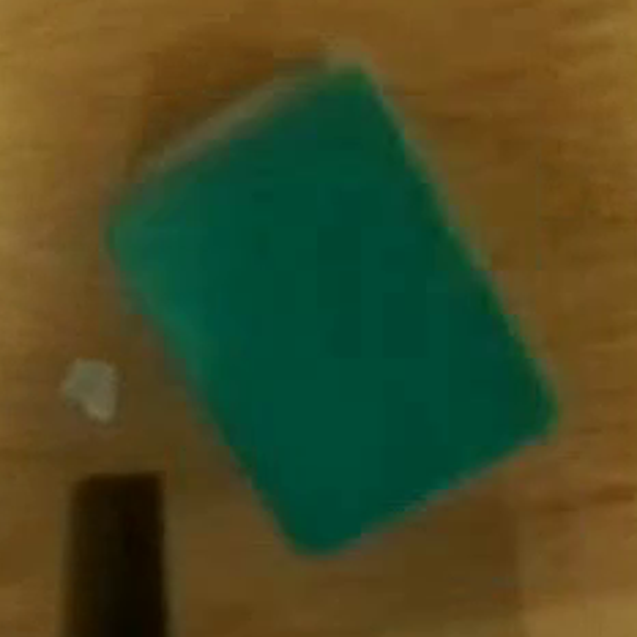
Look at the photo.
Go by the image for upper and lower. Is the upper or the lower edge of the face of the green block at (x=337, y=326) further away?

The lower edge.

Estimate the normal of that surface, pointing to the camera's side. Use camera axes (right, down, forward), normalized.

(0.03, 0.15, -0.99)

